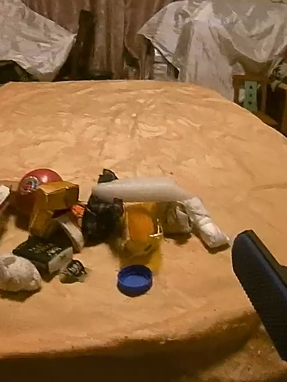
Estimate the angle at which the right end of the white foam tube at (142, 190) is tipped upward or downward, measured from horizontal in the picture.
0°.

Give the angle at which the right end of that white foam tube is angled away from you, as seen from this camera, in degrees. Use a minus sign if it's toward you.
6

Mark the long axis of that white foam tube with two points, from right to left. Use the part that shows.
(191, 189) and (92, 190)

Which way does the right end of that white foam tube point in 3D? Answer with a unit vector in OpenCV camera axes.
(0.99, 0.00, 0.10)

